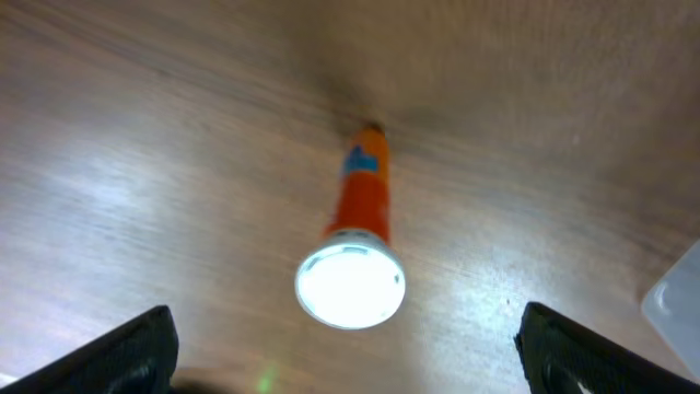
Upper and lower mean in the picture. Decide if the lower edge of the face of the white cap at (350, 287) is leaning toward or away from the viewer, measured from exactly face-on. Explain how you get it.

Normal (right, down, forward): x=-0.11, y=0.38, z=-0.92
Result: away

